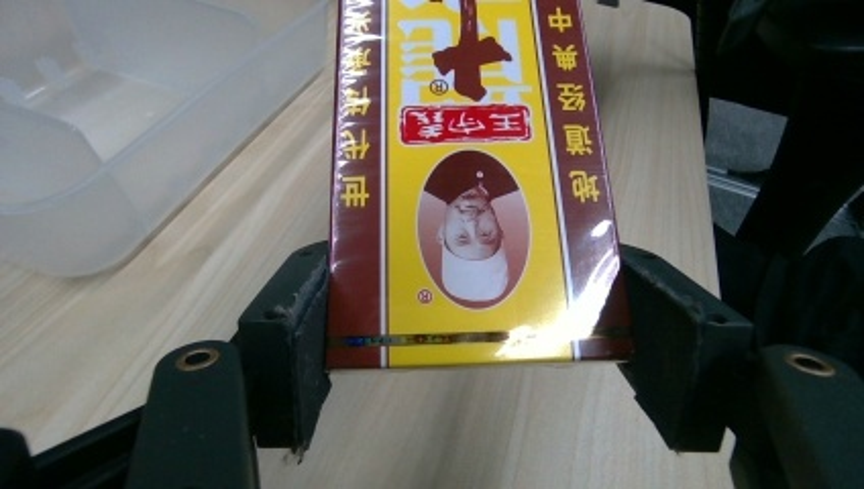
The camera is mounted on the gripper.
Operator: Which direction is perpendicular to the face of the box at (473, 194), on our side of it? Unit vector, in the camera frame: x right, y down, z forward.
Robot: (0.00, -0.27, -0.96)
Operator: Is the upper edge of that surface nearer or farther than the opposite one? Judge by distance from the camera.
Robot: farther
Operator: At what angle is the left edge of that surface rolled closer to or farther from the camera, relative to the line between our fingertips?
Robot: 0 degrees
